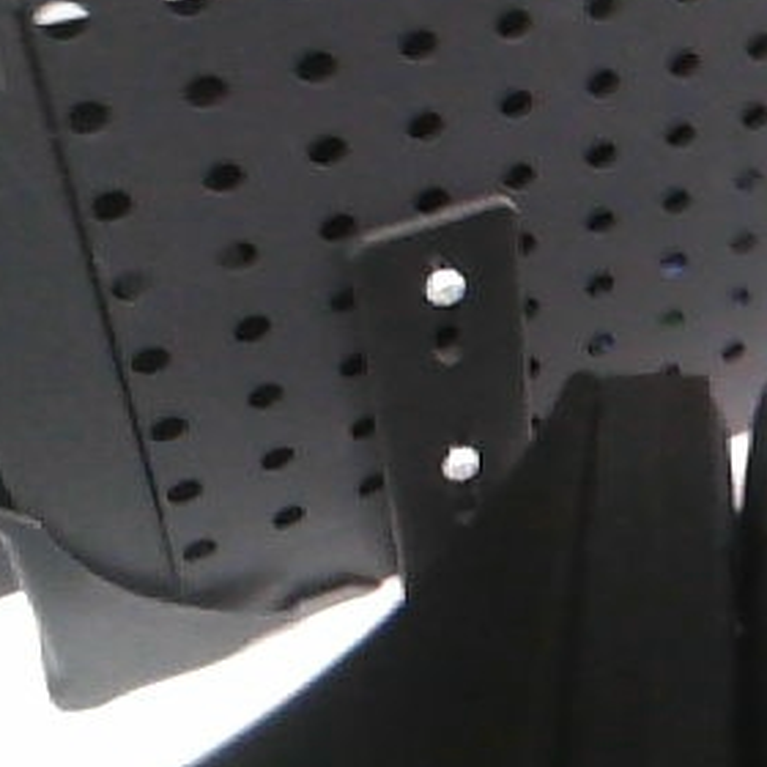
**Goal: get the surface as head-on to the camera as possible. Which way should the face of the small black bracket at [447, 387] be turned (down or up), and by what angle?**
Turn it 43 degrees up

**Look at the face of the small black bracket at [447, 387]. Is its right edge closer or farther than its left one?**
Farther

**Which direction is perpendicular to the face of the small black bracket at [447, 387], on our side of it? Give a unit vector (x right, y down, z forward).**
[0.30, 0.64, -0.71]

